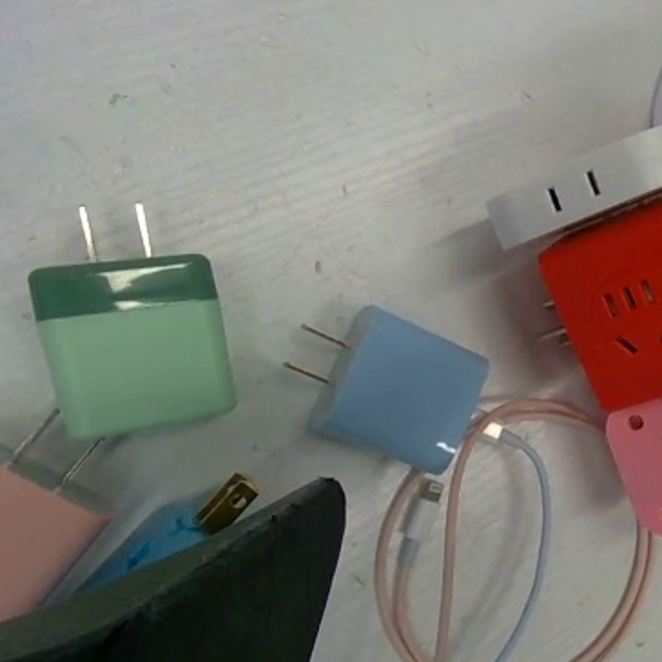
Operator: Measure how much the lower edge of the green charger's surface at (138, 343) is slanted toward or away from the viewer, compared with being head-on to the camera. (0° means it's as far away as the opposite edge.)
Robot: away by 1 deg
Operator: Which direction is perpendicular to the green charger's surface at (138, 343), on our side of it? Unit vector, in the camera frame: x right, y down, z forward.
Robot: x=0.21, y=0.00, z=-0.98
